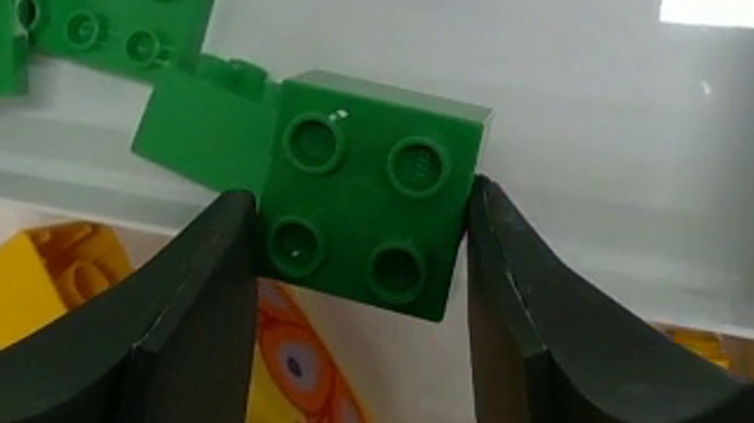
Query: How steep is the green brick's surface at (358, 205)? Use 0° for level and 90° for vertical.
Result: 4°
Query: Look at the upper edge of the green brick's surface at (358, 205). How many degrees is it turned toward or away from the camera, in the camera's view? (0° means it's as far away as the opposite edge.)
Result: Toward the camera by 6°
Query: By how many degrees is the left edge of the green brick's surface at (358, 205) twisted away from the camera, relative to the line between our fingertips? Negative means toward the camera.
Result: 9
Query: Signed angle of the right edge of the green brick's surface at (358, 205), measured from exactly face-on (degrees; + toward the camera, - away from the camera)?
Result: 12
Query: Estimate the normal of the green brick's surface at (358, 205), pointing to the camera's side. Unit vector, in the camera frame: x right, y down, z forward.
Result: (-0.19, 0.11, -0.98)
